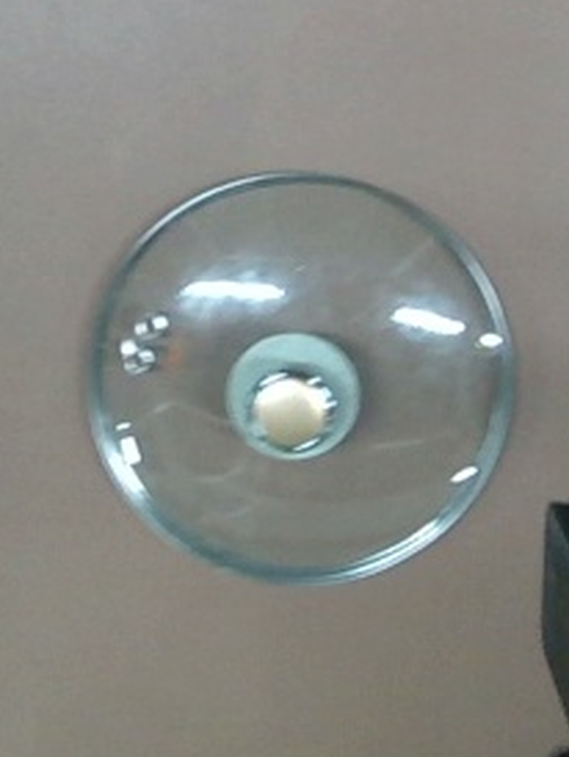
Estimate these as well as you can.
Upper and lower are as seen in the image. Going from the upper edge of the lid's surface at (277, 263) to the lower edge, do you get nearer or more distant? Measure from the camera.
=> More distant.
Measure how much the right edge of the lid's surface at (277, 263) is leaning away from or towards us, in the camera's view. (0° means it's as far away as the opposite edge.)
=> 3 degrees towards.
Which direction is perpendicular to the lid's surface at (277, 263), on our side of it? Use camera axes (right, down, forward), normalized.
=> (-0.05, 0.28, -0.96)
